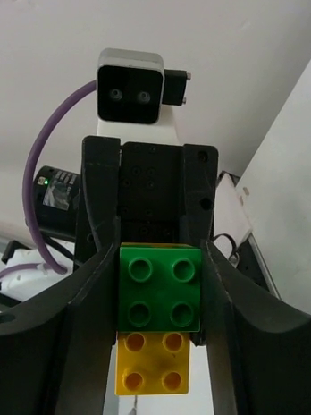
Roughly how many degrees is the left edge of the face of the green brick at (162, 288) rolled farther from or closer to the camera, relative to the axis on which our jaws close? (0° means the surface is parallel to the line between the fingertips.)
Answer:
Closer by 7 degrees
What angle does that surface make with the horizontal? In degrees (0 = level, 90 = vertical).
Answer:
79 degrees
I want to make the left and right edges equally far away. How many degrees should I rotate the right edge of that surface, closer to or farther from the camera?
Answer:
Turn it closer to the camera by 4 degrees
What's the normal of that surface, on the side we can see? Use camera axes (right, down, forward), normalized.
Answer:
(0.06, -0.10, -0.99)
